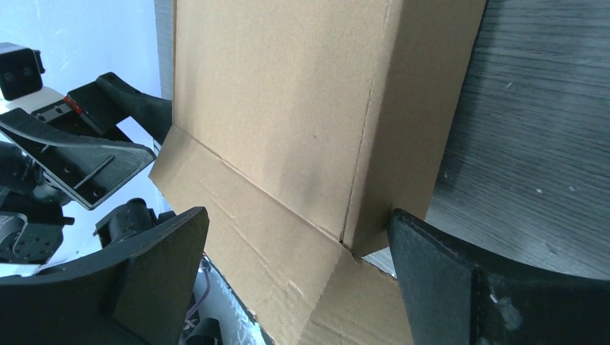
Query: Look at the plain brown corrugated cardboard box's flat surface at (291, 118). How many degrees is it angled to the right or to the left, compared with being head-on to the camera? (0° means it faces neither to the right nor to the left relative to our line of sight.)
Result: 52° to the left.
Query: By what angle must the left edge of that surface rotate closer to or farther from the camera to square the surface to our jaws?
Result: Turn it 50° closer to the camera.
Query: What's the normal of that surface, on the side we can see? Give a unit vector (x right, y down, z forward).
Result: [-0.76, 0.03, -0.65]
